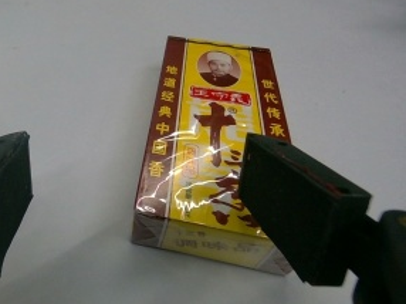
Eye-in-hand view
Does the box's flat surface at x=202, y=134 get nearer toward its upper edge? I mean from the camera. no
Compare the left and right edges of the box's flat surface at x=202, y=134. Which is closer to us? left
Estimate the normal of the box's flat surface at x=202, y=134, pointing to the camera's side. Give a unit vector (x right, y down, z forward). x=0.24, y=-0.63, z=-0.74
